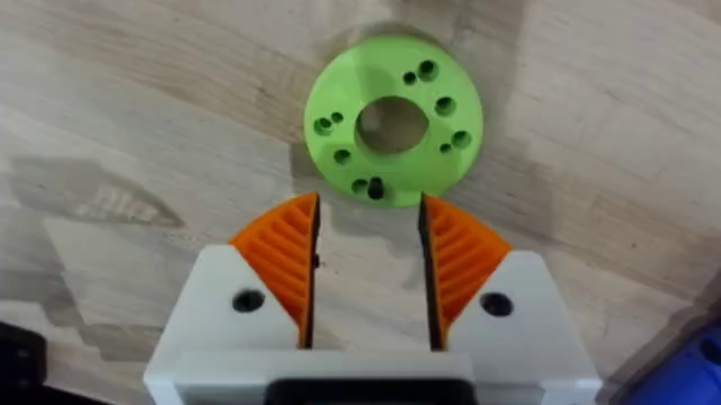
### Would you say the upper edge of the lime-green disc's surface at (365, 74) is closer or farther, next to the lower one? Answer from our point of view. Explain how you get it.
Normal (right, down, forward): (-0.08, 0.48, -0.87)
Result: closer

